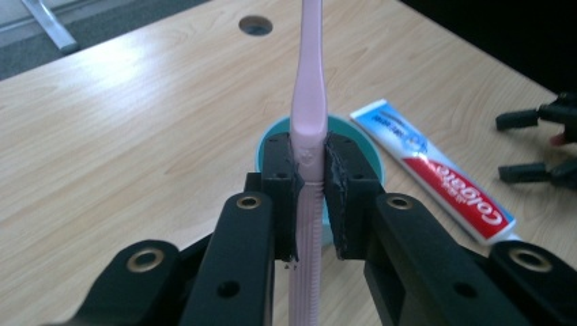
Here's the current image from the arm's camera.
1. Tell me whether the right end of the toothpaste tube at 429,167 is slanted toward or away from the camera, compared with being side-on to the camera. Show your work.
Ends: right 508,244; left 363,102
Axis, left to right (right, down, forward): x=0.53, y=0.72, z=-0.46
Result: toward
